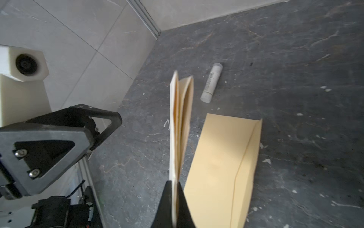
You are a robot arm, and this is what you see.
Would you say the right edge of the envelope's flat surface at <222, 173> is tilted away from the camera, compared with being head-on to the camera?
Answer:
No.
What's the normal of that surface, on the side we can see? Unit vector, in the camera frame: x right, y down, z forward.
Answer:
(-0.53, -0.41, -0.74)
